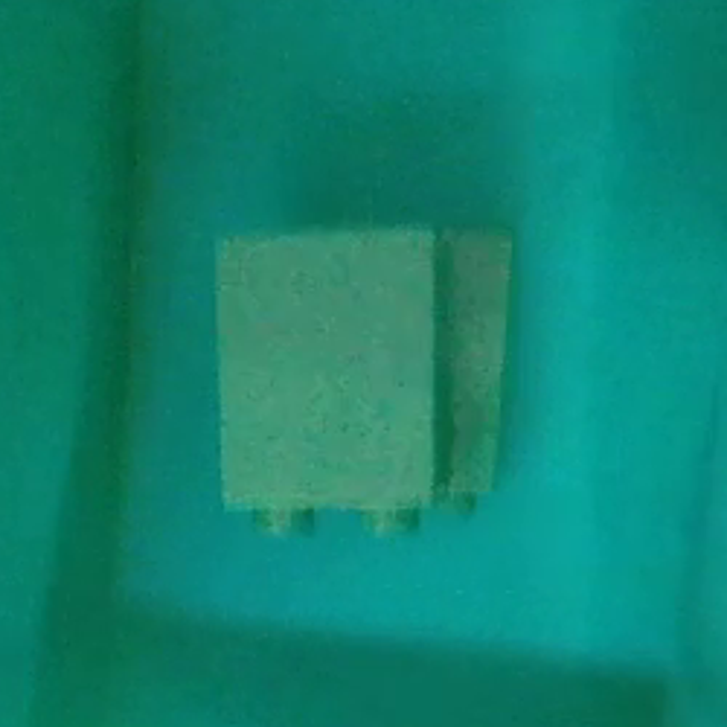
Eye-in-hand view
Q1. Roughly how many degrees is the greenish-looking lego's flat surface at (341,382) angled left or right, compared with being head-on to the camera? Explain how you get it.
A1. Normal (right, down, forward): x=-0.14, y=-0.09, z=-0.99
Result: 9 degrees left.

